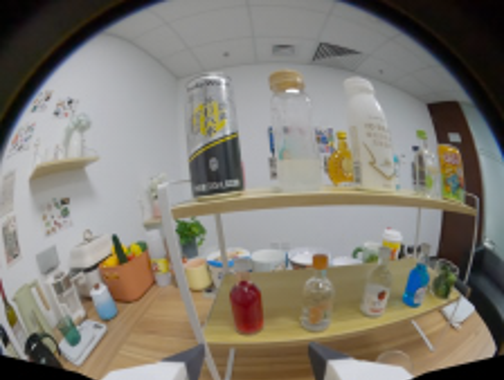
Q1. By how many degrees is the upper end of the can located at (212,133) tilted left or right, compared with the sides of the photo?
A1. left by 7°

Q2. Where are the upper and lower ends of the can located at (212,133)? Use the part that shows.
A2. (205,74) and (221,196)

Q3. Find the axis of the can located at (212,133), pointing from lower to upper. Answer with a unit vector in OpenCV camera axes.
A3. x=-0.13, y=-0.99, z=-0.04

